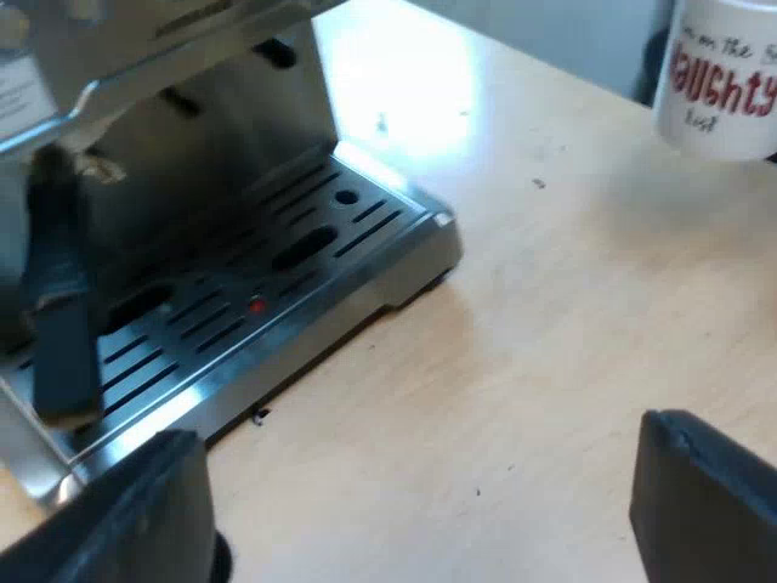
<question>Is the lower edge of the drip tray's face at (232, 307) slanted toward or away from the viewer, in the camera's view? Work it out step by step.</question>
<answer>Normal (right, down, forward): x=-0.01, y=-0.67, z=-0.74
Result: toward</answer>
